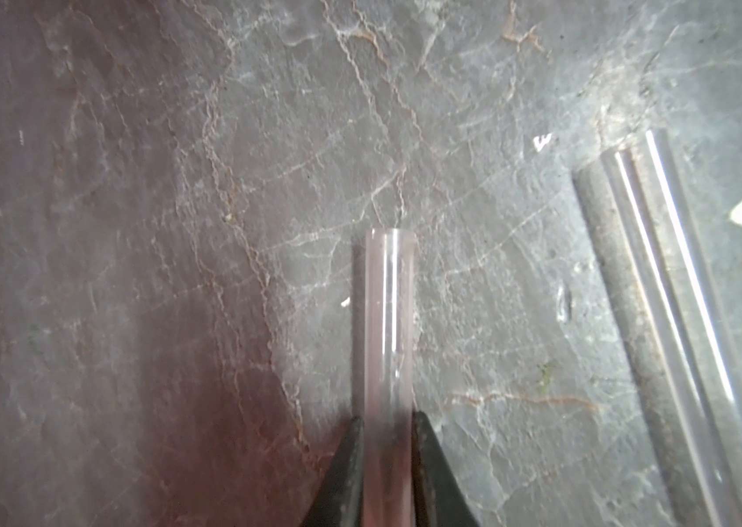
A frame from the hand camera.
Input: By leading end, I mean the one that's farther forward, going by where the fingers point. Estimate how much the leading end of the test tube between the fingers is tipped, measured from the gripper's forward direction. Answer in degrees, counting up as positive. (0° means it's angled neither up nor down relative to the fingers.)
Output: 60
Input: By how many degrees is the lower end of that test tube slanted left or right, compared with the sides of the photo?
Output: Left by 2°
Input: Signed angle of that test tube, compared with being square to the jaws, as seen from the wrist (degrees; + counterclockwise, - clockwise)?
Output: -2
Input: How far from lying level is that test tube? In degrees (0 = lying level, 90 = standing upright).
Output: 2°
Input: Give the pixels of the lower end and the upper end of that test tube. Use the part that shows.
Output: (x=383, y=526) and (x=392, y=228)
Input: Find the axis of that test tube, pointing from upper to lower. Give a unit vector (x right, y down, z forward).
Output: [-0.03, 1.00, -0.05]
